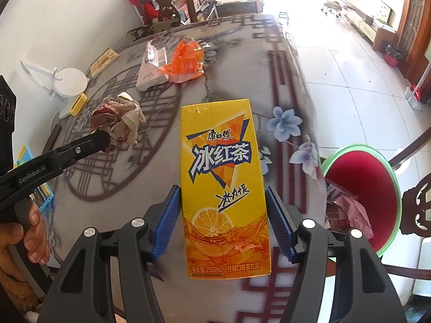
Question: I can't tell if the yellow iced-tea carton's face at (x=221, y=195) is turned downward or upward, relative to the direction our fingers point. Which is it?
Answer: Up.

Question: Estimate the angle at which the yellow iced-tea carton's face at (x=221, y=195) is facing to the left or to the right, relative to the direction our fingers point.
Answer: 6° left.

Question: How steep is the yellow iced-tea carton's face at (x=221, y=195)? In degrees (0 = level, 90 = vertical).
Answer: 10°.

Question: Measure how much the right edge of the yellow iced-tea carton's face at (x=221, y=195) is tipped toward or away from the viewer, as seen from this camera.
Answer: 5° toward.

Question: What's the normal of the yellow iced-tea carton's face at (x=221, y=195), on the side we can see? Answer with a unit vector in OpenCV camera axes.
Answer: (-0.12, -0.26, -0.96)

